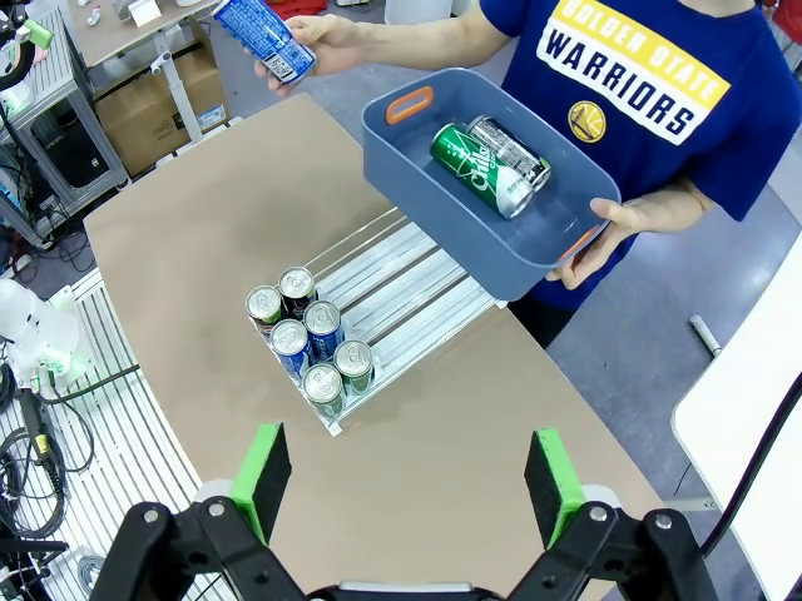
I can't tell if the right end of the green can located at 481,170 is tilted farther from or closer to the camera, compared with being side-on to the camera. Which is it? Closer
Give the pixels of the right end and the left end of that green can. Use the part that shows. 523,209 and 438,133
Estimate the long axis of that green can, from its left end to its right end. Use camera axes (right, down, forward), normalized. x=0.66, y=0.72, z=-0.22
